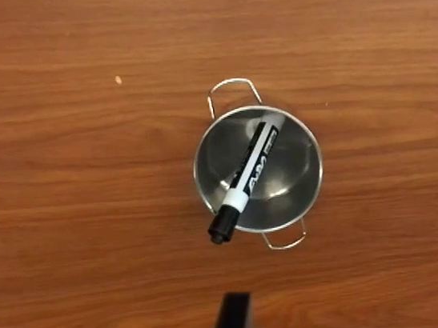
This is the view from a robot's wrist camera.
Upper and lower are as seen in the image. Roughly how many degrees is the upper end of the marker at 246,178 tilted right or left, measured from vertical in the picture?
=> 25° right.
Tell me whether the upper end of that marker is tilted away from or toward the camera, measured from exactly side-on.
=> Away from the camera.
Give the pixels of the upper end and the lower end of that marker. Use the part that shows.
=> 277,111 and 215,243
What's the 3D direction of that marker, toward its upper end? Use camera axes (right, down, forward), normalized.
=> (0.39, -0.78, 0.49)
